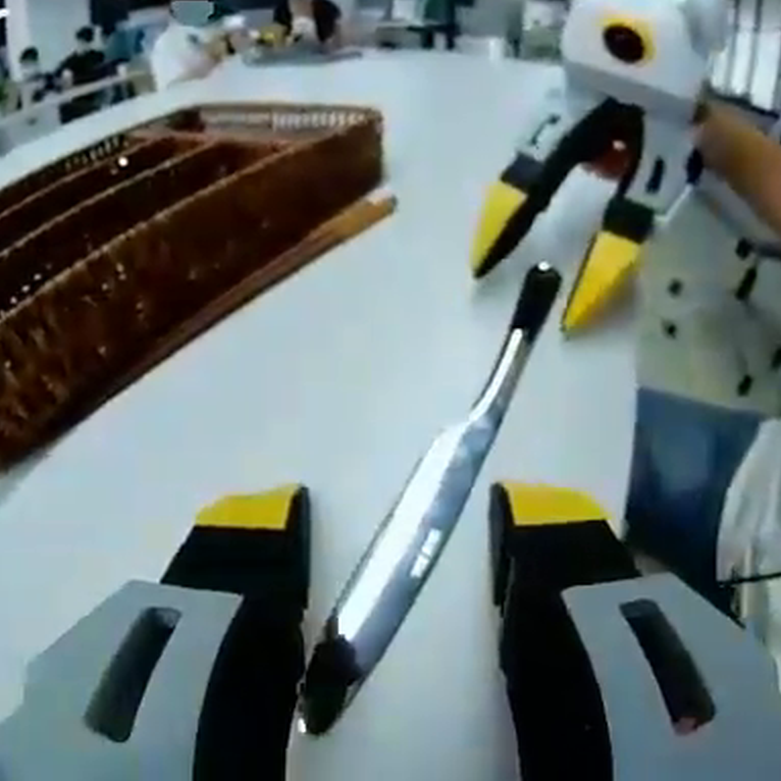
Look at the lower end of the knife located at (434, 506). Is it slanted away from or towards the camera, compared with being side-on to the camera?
Towards the camera.
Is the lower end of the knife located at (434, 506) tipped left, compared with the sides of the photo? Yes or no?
Yes.
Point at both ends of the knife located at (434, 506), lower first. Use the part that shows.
(285, 721) and (550, 265)
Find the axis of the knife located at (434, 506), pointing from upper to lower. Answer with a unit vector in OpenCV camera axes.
[-0.49, 0.65, -0.59]
